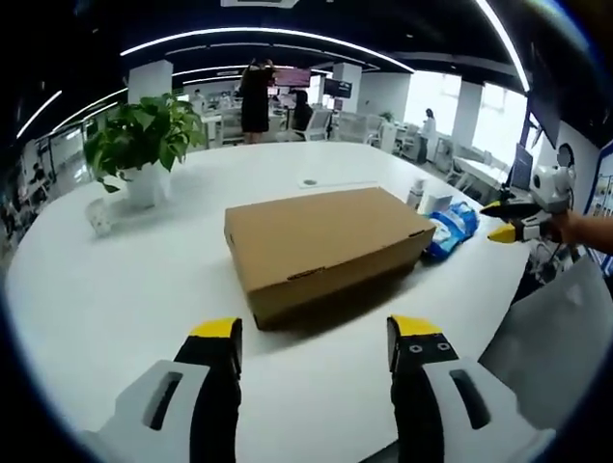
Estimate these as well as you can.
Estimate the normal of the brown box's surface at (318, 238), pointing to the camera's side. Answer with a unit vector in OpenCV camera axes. (0.06, -0.80, -0.60)
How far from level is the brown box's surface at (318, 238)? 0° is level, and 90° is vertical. 1°.
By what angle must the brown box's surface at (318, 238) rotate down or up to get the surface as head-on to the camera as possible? Turn it down by 51°.
